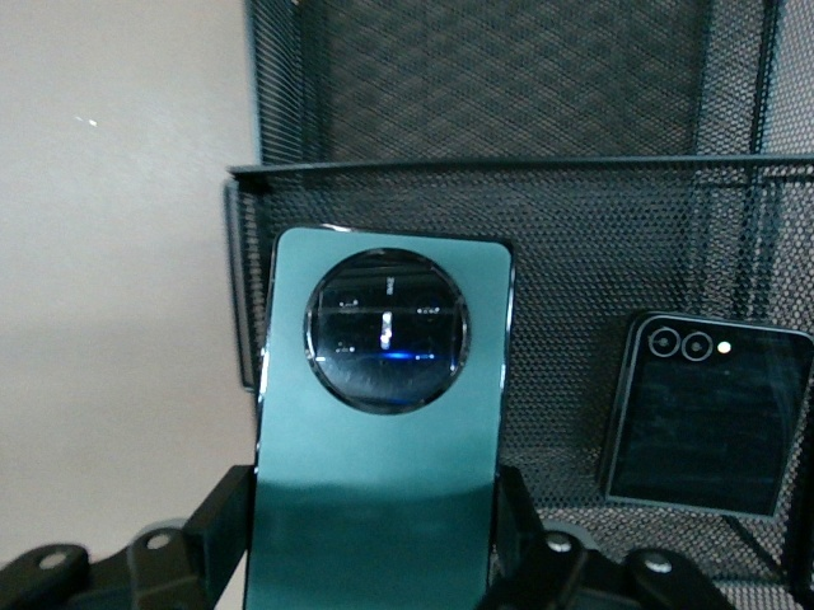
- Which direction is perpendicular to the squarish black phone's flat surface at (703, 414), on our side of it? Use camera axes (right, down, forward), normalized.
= (-0.06, 0.17, -0.98)
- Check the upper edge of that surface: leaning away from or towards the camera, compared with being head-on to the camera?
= towards the camera
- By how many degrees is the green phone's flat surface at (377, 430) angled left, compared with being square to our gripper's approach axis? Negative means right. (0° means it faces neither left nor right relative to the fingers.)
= 0
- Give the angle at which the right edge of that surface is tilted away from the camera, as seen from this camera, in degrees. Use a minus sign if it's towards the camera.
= -3
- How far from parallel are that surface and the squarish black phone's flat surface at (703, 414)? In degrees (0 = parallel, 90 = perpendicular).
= 10°
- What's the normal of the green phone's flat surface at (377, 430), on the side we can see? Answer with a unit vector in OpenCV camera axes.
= (0.01, 0.00, -1.00)
